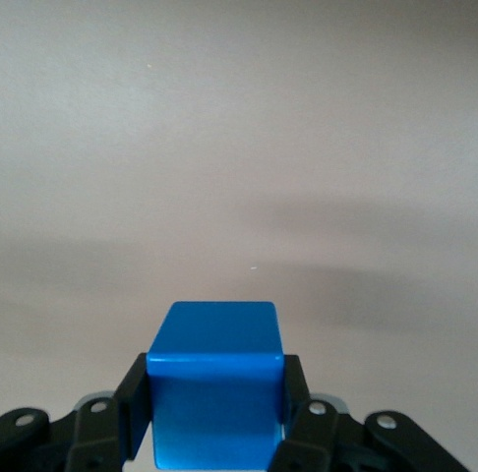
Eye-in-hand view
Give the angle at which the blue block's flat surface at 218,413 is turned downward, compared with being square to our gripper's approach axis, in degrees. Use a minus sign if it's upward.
4
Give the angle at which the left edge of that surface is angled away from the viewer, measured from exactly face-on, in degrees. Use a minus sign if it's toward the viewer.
3
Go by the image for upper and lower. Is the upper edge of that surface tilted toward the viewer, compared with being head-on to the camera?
Yes
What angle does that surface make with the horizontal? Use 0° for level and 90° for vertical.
3°
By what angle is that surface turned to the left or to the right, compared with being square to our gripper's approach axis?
0°
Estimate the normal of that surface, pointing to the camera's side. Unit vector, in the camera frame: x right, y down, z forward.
(-0.01, 0.18, -0.98)
